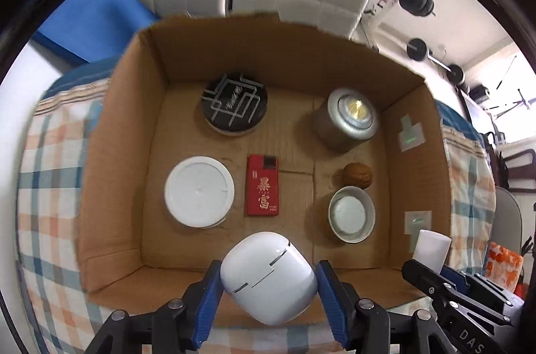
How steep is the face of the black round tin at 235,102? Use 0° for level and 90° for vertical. 2 degrees
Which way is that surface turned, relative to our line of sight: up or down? up
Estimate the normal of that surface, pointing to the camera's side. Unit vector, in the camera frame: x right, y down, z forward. (0.14, -0.19, -0.97)
